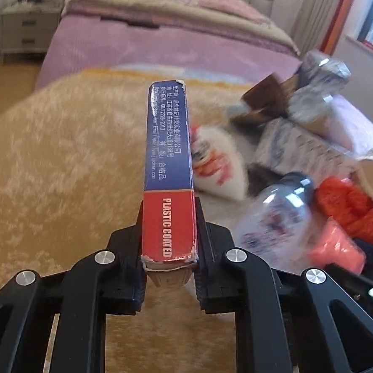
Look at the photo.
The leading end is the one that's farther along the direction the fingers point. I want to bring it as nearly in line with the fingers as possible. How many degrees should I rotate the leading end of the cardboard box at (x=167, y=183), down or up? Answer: turn it 42° down
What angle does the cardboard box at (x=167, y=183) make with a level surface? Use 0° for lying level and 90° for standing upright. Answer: 14°
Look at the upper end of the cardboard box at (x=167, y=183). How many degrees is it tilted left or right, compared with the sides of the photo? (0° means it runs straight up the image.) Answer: 1° left
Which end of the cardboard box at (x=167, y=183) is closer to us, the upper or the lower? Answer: lower
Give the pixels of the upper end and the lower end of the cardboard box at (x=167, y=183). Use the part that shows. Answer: (x=166, y=80) and (x=169, y=285)
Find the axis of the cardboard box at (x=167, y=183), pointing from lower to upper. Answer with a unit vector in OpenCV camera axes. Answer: (-0.05, -0.92, 0.40)
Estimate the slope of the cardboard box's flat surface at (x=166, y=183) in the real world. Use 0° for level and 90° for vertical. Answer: 26°
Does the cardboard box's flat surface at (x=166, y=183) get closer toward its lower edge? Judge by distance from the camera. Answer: yes
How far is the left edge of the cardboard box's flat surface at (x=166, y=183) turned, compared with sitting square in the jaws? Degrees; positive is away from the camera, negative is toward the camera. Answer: 7
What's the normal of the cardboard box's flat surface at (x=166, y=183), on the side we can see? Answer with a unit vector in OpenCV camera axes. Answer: (-0.05, -0.39, -0.92)
